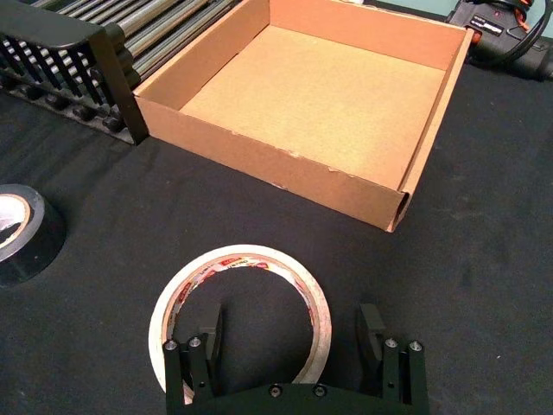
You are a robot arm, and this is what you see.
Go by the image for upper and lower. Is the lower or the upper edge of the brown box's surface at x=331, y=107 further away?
Upper.
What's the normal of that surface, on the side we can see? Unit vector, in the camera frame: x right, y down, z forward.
(-0.02, -0.58, -0.81)
